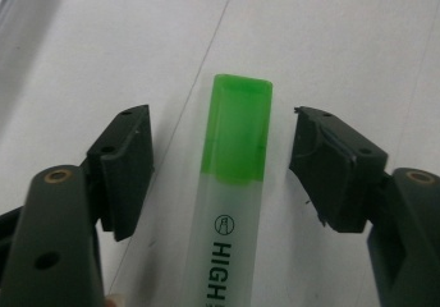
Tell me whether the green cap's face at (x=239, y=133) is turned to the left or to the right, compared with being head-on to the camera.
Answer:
right
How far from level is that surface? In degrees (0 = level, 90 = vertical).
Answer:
1°
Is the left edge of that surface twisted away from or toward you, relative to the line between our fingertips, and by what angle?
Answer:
2° toward
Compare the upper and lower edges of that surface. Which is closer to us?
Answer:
lower
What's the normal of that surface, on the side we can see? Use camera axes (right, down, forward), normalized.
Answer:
[0.09, -0.16, -0.98]
